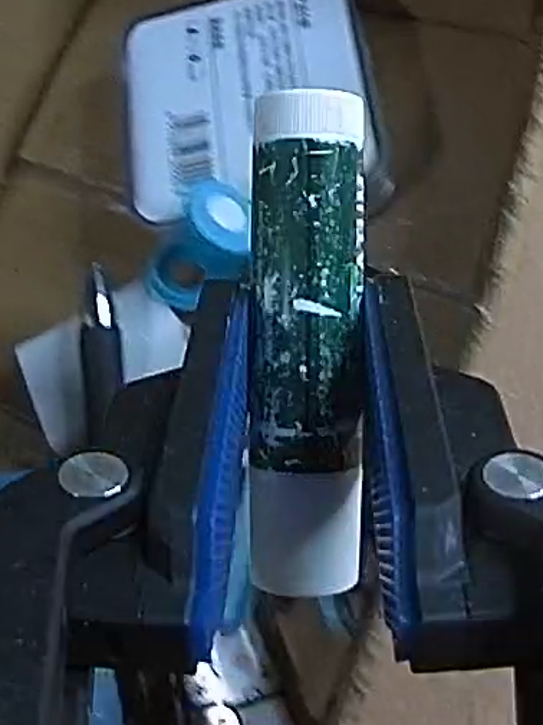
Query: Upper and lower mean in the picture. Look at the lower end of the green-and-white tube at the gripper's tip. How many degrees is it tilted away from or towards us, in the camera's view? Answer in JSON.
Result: {"direction": "away", "degrees": 6}
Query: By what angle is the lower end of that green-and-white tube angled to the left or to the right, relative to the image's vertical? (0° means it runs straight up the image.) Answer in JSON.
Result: {"direction": "left", "degrees": 1}
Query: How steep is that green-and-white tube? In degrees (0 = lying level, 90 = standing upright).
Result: 17 degrees.
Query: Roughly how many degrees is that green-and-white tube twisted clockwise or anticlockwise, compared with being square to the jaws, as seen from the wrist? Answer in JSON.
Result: {"direction": "clockwise", "degrees": 1}
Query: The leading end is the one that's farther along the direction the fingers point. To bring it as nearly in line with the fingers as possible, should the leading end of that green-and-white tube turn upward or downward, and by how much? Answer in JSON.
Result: {"turn": "down", "degrees": 64}
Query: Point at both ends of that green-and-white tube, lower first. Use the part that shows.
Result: <303, 596> and <309, 89>
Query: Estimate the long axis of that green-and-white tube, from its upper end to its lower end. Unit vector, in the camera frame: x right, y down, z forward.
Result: x=-0.01, y=0.99, z=0.12
